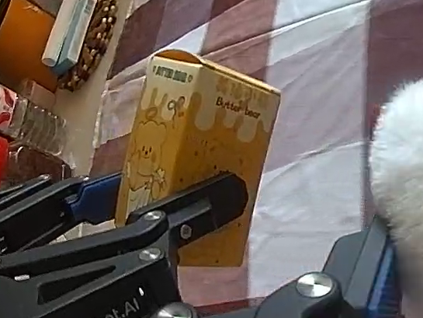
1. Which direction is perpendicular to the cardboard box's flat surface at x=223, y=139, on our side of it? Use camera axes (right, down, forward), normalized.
x=0.45, y=0.25, z=-0.85
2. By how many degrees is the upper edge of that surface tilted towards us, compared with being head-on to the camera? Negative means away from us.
15
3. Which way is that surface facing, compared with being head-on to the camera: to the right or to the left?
To the right
